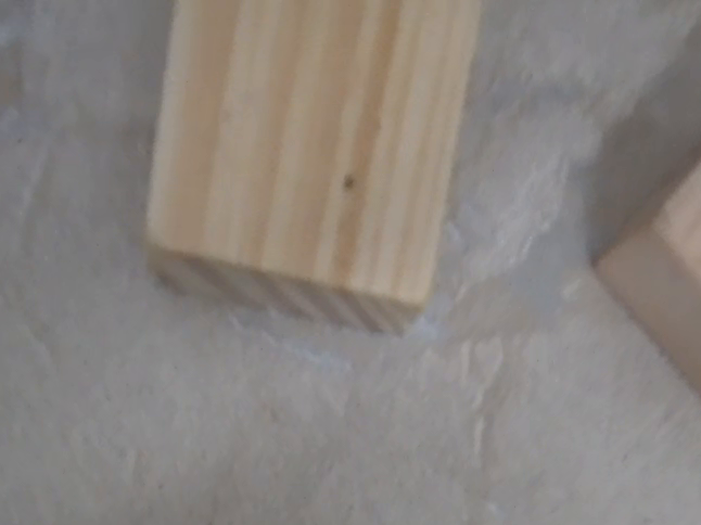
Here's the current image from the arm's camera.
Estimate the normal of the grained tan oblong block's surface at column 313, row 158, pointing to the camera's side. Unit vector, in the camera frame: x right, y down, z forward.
[0.10, -0.28, -0.96]
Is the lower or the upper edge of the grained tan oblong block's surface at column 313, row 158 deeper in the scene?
the upper edge
